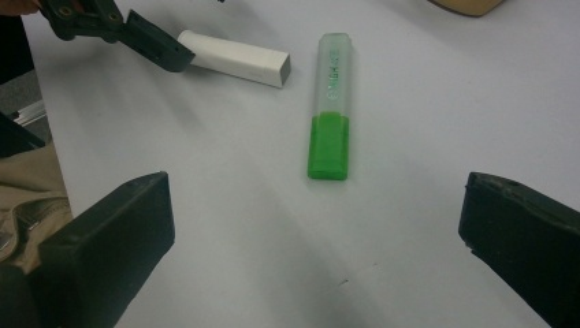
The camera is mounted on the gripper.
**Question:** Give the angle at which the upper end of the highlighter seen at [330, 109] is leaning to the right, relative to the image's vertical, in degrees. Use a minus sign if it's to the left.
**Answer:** 4

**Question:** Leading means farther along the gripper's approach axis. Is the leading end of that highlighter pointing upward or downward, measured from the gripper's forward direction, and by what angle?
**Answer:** up by 45 degrees

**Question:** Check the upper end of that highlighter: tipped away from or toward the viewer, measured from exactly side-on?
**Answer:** away

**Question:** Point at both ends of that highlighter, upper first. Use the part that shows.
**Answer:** [336, 33] and [324, 179]

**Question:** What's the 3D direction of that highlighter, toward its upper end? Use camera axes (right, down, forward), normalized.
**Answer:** x=0.12, y=-0.88, z=0.46

